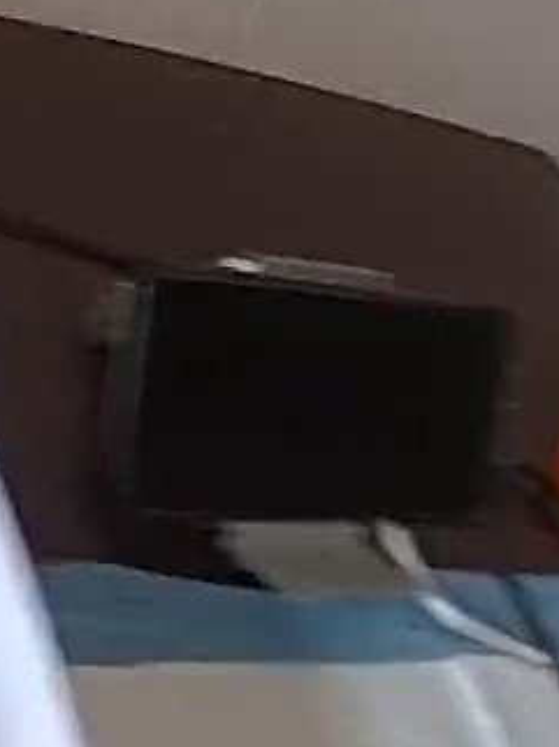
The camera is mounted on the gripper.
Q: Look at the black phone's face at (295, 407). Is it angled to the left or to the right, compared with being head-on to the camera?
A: to the right
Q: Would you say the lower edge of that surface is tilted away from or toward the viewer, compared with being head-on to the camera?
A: away from the viewer
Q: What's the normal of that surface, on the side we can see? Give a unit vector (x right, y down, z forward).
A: x=0.61, y=0.23, z=-0.75
